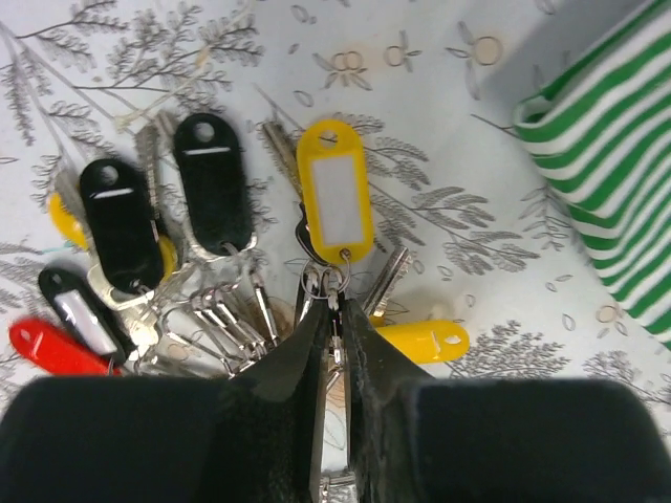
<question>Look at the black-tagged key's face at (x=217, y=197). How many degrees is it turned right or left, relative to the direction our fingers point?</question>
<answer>Right by 1 degree.</answer>
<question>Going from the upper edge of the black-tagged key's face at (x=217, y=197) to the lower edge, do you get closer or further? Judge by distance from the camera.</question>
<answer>Further.</answer>
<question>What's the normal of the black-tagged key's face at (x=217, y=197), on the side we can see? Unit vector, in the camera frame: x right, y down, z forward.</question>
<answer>[-0.01, 0.35, -0.94]</answer>
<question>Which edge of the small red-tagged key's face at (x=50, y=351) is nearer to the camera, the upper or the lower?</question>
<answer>The upper edge.</answer>
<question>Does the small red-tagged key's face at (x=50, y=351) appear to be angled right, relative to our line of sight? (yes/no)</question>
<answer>No.</answer>
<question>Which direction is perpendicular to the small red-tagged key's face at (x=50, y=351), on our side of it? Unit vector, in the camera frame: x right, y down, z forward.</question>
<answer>[-0.07, 0.25, -0.97]</answer>
